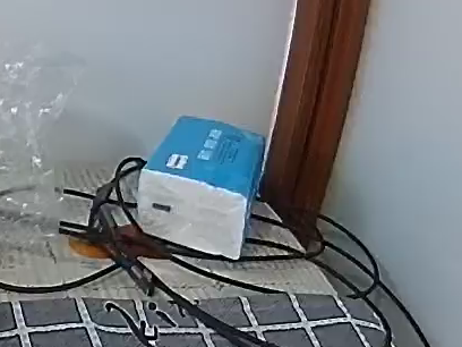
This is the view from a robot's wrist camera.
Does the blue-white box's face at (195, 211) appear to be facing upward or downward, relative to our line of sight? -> Downward.
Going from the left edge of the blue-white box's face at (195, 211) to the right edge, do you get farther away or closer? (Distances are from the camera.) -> Closer.
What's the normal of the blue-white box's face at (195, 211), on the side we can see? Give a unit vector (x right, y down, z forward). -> [-0.14, 0.30, -0.94]
